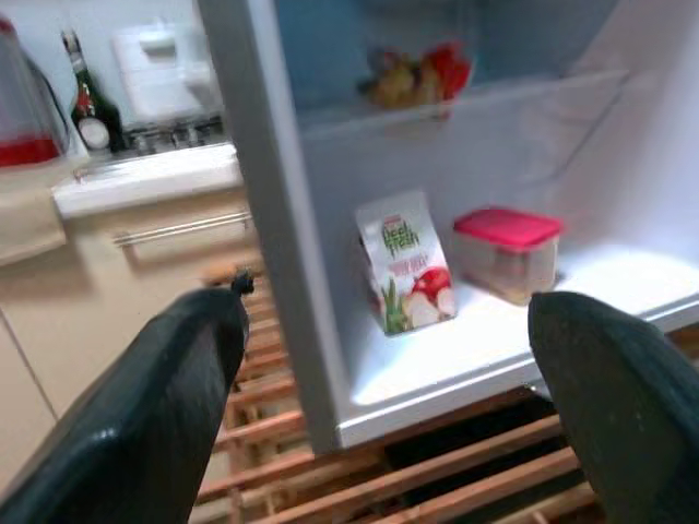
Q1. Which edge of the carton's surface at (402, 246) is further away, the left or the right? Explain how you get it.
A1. Normal (right, down, forward): (0.18, -0.03, -0.98)
Result: right

